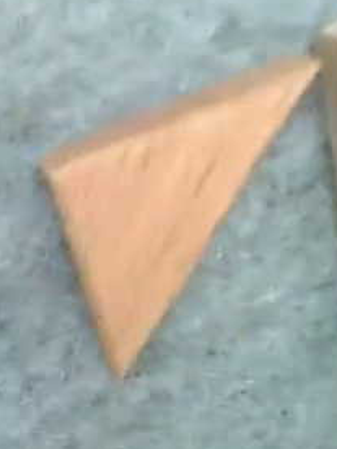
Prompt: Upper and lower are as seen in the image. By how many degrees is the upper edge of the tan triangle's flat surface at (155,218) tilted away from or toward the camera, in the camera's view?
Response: toward by 21 degrees

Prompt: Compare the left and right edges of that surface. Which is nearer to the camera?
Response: left

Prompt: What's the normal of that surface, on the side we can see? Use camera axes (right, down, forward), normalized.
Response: (0.31, 0.35, -0.89)

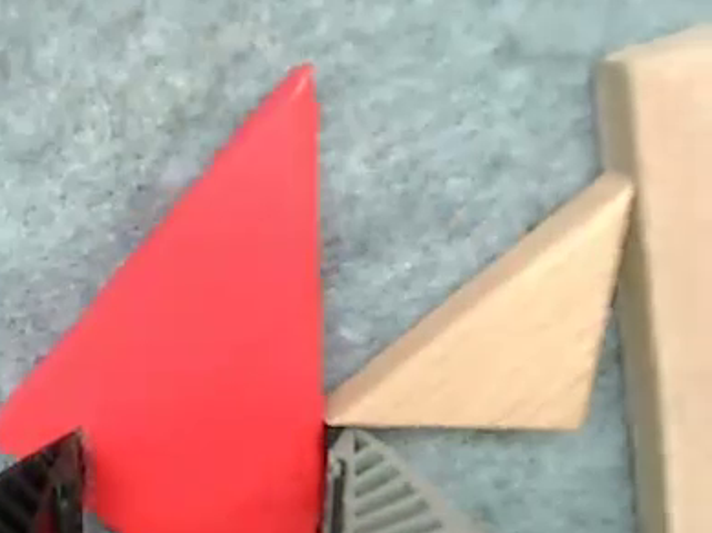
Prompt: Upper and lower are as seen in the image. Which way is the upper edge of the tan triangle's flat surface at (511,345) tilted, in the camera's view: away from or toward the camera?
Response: toward

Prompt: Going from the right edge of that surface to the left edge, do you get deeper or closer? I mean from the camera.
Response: closer

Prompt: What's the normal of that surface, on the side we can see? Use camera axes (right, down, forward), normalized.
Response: (0.23, 0.33, -0.92)

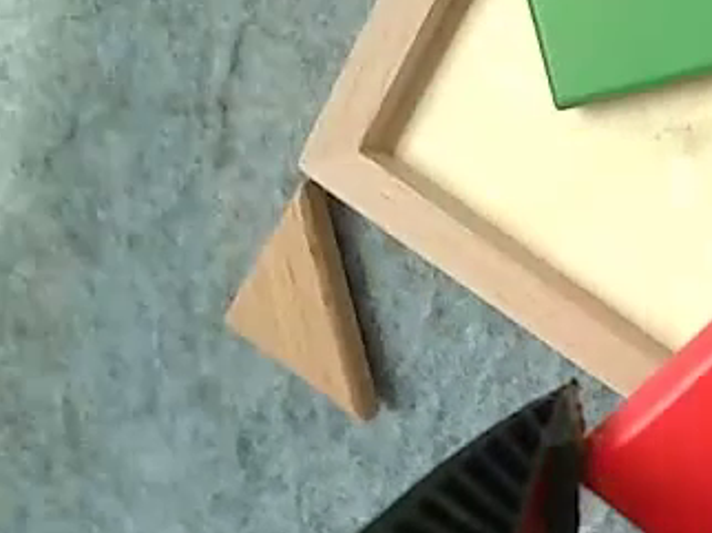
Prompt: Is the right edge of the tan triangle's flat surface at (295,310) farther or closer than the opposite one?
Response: closer

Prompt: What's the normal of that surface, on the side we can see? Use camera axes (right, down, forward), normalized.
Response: (-0.46, 0.24, -0.86)

